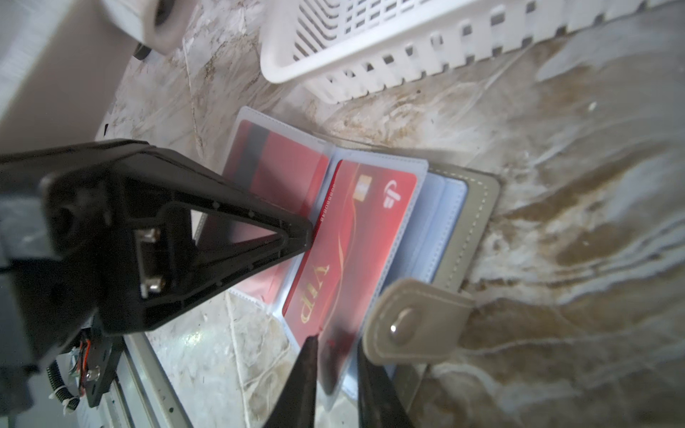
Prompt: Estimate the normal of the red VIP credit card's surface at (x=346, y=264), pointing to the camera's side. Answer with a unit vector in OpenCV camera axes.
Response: x=-0.72, y=-0.25, z=-0.65

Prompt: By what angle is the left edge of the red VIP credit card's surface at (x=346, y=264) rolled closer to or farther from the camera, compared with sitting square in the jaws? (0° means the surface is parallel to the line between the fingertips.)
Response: 47 deg farther from the camera.

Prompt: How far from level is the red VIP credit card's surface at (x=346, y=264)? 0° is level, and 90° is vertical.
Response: 16 deg.

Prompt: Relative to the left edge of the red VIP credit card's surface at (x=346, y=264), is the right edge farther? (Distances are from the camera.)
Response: No.

